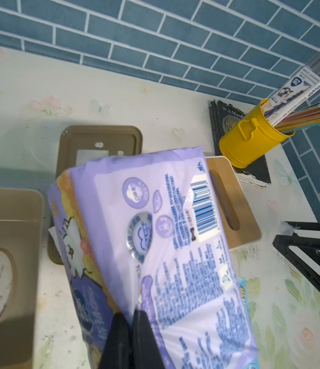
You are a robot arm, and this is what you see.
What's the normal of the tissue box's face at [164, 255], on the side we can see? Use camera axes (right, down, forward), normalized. (0.70, -0.30, -0.65)
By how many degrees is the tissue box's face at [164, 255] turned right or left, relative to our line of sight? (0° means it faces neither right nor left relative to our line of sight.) 46 degrees right
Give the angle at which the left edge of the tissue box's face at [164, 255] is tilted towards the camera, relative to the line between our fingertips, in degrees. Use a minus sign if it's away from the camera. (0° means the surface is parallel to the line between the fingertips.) 37
